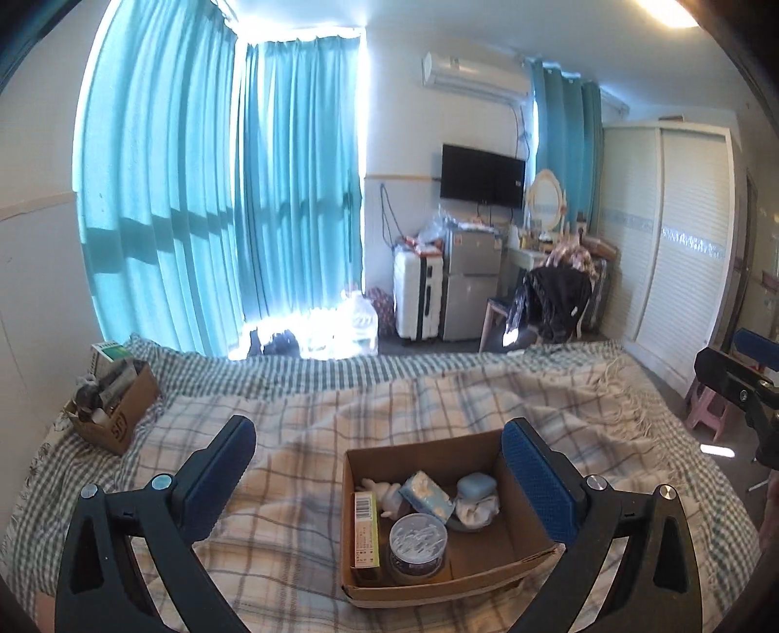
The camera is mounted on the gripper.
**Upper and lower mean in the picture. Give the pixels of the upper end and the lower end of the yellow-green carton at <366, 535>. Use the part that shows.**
<365, 491> and <367, 579>

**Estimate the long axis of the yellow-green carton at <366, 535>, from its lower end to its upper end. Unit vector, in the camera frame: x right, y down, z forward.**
x=-0.08, y=-0.39, z=0.92

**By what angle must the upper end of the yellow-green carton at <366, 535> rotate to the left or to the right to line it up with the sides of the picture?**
turn it right by 1°

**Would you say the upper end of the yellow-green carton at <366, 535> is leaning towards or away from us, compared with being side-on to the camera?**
away

